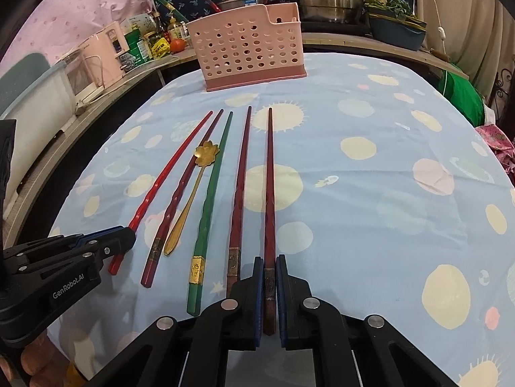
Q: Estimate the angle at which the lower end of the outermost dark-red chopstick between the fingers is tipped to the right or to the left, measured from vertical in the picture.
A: 0°.
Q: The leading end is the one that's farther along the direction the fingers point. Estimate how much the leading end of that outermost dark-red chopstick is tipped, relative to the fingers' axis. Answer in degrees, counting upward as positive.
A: 40
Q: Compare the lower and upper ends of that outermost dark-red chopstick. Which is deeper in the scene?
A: The upper end.
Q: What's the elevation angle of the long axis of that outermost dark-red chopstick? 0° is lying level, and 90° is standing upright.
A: 0°.
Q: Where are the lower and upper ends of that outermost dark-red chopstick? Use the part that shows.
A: column 269, row 335 and column 270, row 107
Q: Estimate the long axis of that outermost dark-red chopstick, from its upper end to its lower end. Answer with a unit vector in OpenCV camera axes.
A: (-0.04, 0.76, -0.64)
